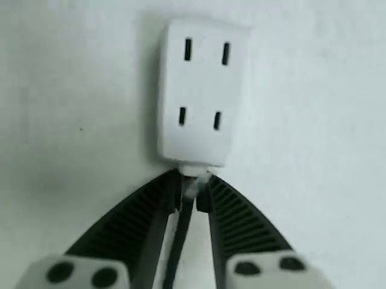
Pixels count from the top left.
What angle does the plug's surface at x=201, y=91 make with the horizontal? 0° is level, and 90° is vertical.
2 deg.

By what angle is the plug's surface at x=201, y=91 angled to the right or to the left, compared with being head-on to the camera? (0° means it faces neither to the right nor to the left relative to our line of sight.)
3 deg to the right.

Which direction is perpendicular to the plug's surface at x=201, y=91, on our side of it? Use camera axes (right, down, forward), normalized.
x=0.02, y=0.30, z=-0.95

